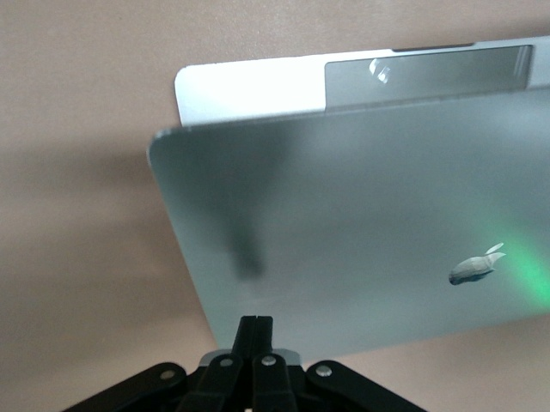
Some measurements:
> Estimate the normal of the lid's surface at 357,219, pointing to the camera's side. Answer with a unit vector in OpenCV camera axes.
x=0.16, y=0.52, z=-0.84
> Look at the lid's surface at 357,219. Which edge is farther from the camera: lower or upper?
Lower.
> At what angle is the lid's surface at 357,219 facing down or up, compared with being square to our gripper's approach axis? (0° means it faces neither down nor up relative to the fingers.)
28° down.
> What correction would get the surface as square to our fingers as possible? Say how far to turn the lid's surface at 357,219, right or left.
Turn it 11° left.
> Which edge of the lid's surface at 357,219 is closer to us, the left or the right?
Left.
